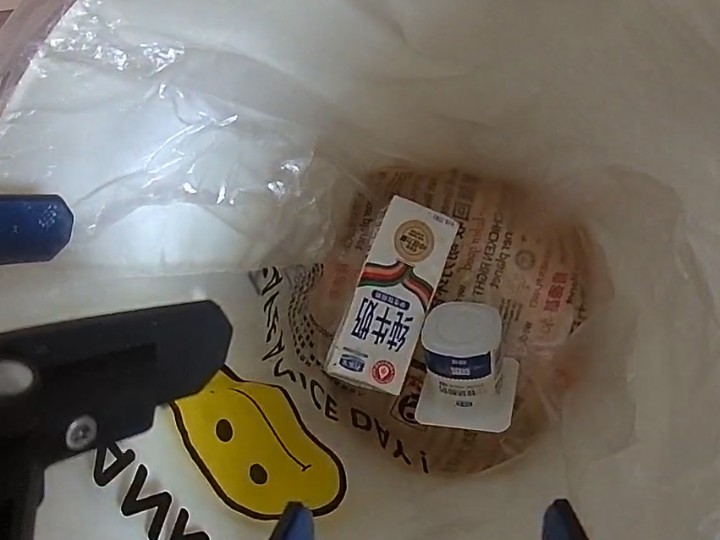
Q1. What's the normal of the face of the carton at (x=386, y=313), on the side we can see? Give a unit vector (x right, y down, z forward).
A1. (-0.06, -0.08, -0.99)

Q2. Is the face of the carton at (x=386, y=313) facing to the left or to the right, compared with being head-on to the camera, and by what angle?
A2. Left by 1 degree.

